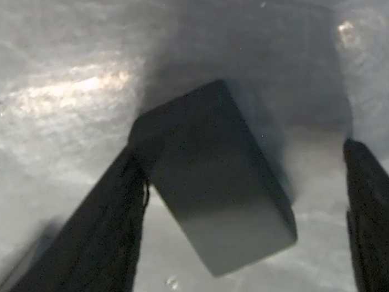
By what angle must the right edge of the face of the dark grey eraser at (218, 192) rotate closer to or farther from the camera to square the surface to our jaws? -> turn it 3° closer to the camera
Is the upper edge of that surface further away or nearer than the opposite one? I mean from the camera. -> nearer
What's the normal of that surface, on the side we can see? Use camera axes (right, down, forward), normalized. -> (-0.06, 0.66, -0.75)
